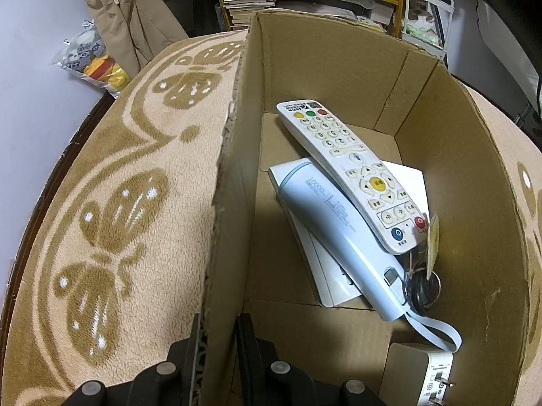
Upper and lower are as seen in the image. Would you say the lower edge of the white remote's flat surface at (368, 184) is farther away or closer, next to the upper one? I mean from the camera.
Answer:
Closer
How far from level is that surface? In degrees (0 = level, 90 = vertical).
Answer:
8°
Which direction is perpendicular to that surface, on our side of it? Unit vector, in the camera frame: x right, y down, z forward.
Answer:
[0.03, -0.56, -0.82]
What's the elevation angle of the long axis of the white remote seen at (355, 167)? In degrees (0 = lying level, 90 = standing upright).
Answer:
2°
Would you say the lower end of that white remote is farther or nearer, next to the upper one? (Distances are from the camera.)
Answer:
Nearer
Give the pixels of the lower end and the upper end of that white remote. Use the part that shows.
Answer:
(414, 248) and (283, 97)
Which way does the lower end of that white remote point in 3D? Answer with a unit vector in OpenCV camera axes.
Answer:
[0.47, 0.73, -0.49]
